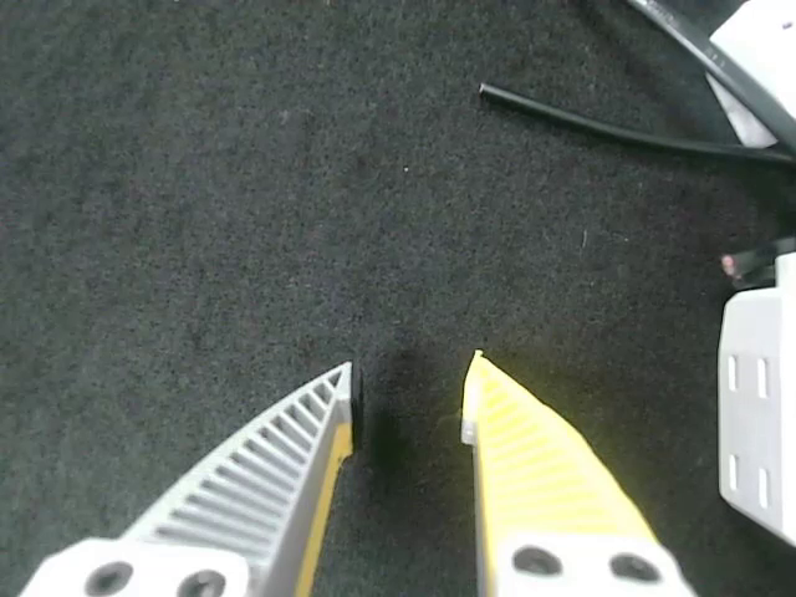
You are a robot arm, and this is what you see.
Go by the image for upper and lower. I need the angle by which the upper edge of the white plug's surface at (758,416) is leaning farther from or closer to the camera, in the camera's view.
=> farther by 3 degrees
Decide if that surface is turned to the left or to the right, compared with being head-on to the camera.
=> left
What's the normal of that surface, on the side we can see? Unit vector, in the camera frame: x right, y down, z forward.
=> [-1.00, -0.07, 0.06]
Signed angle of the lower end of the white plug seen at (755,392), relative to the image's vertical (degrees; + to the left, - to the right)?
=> 1
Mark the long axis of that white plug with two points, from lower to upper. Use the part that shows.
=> (752,537) and (757,255)
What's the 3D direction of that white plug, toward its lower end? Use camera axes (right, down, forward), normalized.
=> [-0.08, 0.99, -0.10]
